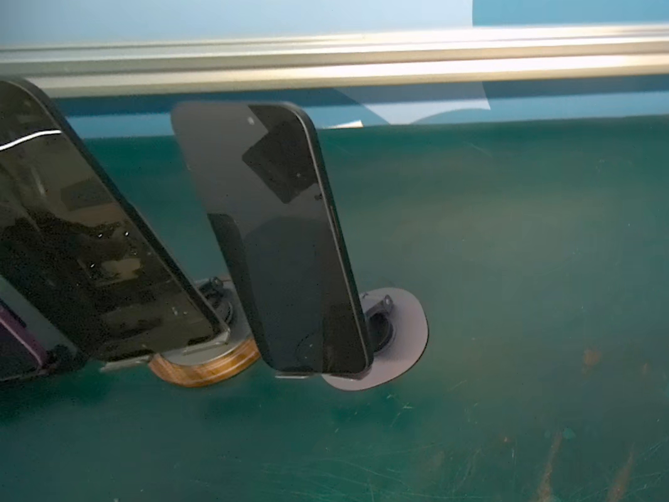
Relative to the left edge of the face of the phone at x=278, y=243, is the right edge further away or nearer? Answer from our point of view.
Nearer.
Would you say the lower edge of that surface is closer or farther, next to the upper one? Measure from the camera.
Farther.
